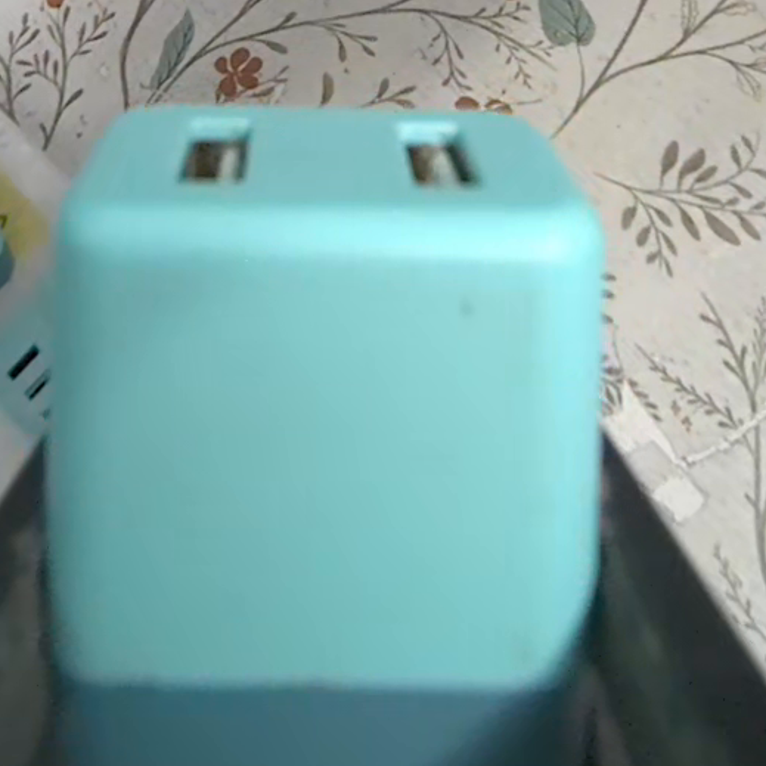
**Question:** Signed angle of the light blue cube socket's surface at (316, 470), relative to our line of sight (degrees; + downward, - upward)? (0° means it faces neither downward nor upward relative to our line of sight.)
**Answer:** 32

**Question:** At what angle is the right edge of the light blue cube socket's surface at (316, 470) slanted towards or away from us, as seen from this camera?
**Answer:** 1 degree away from us

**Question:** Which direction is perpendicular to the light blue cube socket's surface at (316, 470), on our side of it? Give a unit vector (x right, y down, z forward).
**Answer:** x=0.07, y=0.47, z=-0.88

